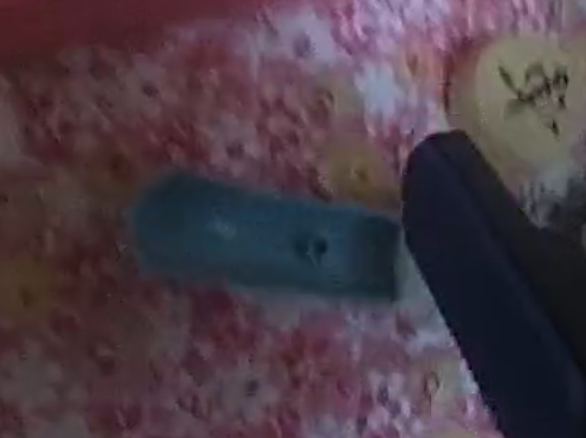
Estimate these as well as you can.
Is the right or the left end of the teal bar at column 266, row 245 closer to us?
the left end
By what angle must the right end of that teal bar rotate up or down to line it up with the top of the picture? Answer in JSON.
{"turn": "up", "degrees": 11}
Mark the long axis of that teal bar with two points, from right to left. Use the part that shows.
column 404, row 268 and column 129, row 216
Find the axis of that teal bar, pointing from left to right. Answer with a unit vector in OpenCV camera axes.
(0.84, 0.18, 0.51)
